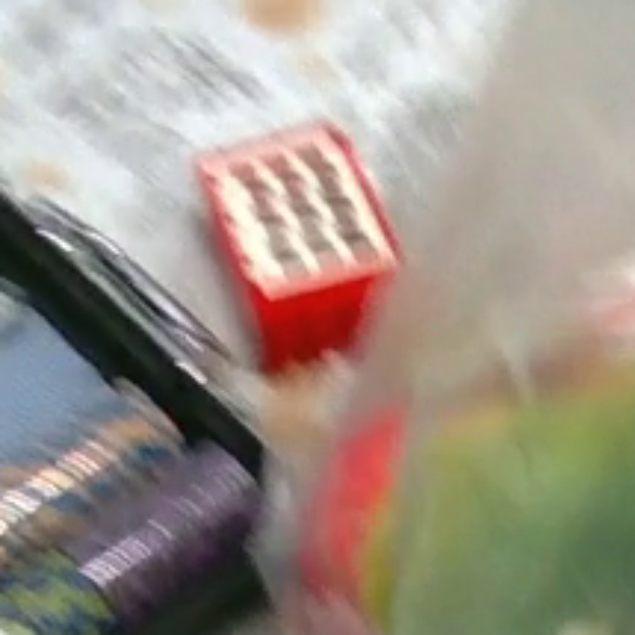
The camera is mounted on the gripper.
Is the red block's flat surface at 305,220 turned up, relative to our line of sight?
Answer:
Yep.
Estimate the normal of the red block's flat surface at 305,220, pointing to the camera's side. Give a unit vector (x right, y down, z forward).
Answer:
(-0.06, -0.71, -0.70)
